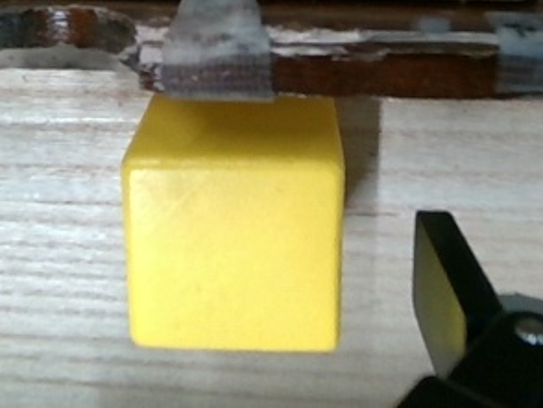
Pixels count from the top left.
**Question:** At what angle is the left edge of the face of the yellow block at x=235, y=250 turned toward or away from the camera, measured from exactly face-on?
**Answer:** away from the camera by 4°

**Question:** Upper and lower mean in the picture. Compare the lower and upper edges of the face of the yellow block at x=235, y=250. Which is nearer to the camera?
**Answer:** the upper edge

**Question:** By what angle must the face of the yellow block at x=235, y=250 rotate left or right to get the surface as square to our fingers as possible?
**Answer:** turn it right by 2°

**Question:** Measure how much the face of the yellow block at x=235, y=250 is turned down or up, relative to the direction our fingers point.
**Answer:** down by 7°

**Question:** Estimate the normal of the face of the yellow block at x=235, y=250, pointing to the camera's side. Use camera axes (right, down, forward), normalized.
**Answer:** (-0.01, 0.53, -0.85)

